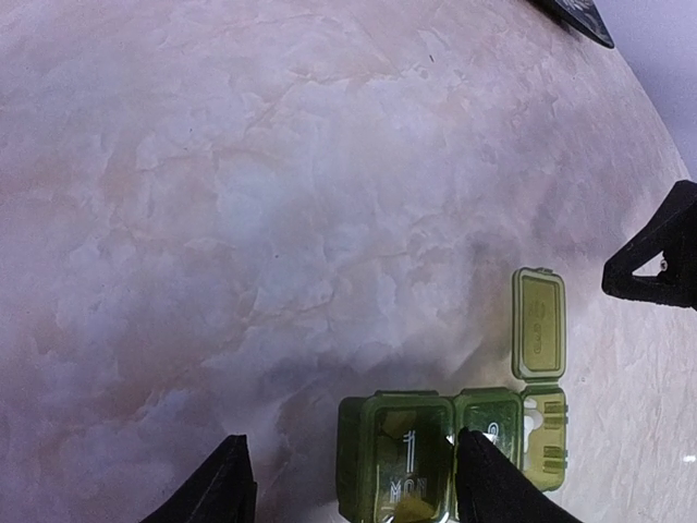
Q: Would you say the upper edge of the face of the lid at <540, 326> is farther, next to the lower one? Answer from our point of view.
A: Yes
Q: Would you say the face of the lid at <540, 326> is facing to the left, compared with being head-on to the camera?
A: No
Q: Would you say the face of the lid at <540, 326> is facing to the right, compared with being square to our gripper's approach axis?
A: Yes
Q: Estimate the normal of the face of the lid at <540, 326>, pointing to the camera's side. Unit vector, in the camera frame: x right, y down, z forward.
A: x=0.37, y=-0.23, z=-0.90
